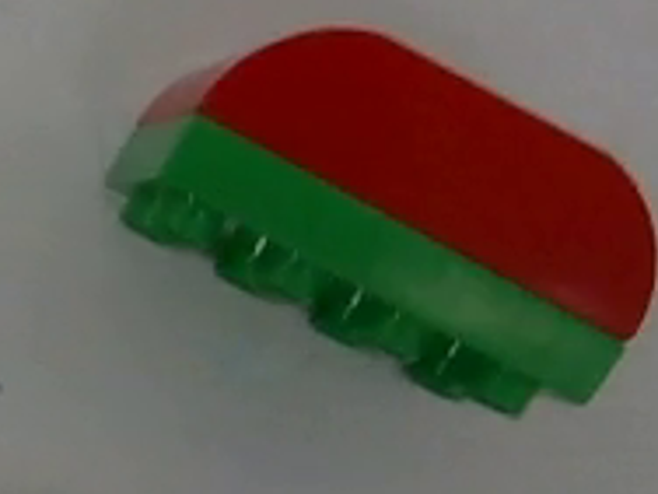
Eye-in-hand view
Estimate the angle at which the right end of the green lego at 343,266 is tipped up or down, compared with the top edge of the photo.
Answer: down by 27°
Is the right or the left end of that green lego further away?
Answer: the right end
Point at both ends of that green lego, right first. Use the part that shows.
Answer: 591,393 and 122,152
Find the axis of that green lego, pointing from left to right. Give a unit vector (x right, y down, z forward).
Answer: (0.82, 0.48, 0.31)
